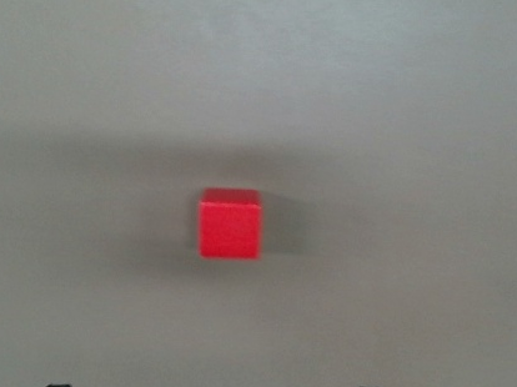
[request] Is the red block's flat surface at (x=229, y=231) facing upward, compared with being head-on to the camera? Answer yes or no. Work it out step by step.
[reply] Normal (right, down, forward): [0.05, 0.25, -0.97]
Result: No
